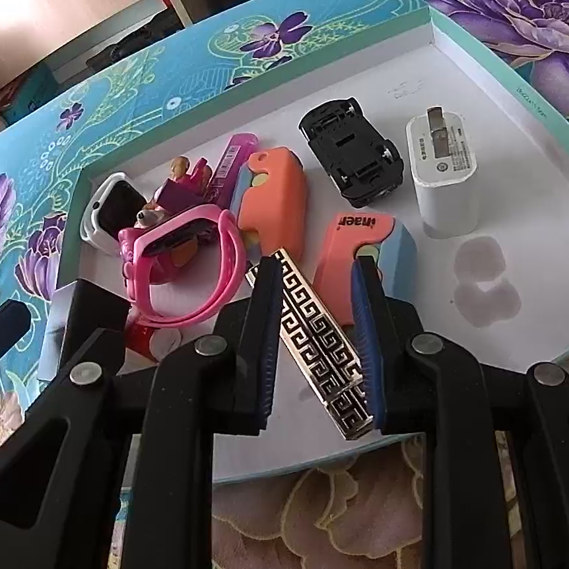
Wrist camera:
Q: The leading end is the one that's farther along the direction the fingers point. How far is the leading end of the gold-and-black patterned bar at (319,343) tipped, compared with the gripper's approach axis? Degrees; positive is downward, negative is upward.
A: -27
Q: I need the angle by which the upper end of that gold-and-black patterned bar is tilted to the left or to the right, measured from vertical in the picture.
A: 24 deg to the left
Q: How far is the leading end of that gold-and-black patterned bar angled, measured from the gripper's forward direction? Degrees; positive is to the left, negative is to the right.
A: 23
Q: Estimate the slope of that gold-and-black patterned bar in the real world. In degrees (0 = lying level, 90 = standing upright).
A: 0 deg
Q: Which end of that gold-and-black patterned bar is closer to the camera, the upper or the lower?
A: the lower end
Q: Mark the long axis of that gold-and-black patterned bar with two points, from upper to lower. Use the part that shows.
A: (278,249) and (362,436)
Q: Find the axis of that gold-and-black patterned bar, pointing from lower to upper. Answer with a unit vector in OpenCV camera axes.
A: x=-0.32, y=-0.80, z=0.50
